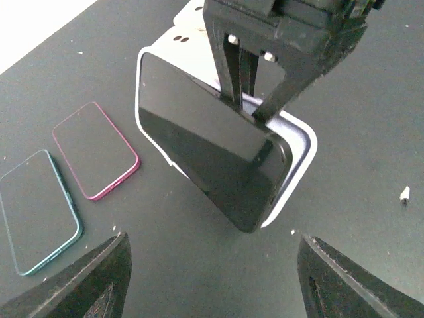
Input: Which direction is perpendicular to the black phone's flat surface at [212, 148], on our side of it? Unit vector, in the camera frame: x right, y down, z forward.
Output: [-0.75, 0.31, -0.58]
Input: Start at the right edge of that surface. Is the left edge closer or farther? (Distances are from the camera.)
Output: Farther.
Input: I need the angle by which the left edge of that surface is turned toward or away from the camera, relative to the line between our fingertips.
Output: 48° away from the camera.
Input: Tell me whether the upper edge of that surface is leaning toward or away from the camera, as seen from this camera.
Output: Toward the camera.
